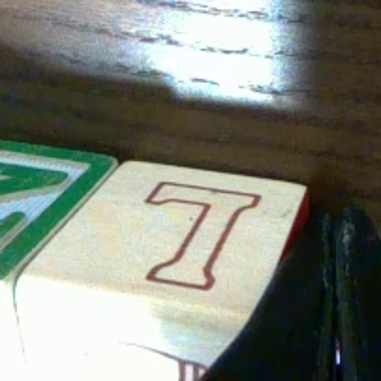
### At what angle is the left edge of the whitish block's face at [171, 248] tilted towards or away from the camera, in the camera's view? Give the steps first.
Normal (right, down, forward): x=-0.06, y=-0.79, z=-0.61
Result: 7° away

